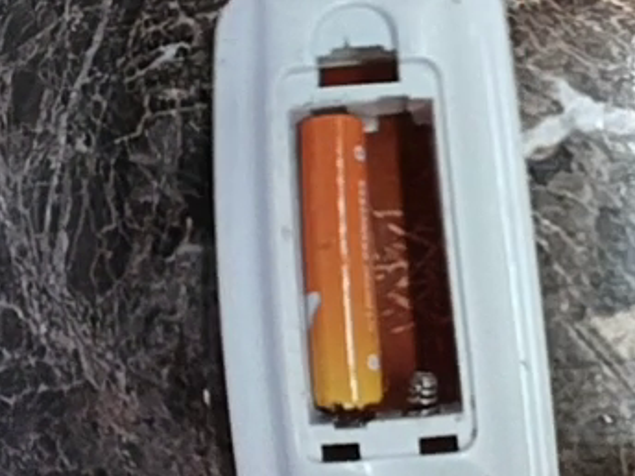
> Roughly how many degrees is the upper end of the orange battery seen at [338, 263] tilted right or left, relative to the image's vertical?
left by 3 degrees
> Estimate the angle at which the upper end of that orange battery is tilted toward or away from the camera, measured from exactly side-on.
away from the camera by 7 degrees
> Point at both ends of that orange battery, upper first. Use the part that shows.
[331, 114] and [349, 411]
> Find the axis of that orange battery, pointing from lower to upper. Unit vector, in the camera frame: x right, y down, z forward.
[-0.04, -0.99, 0.16]
